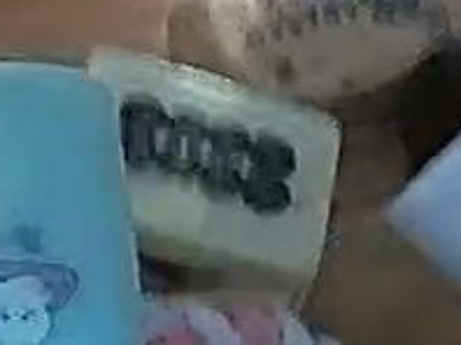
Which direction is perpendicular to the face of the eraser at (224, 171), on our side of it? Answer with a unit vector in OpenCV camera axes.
x=0.28, y=-0.58, z=-0.76
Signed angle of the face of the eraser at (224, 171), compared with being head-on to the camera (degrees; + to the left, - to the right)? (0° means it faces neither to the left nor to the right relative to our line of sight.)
-20
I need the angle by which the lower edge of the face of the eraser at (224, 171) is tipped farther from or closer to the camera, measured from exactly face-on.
closer by 38 deg
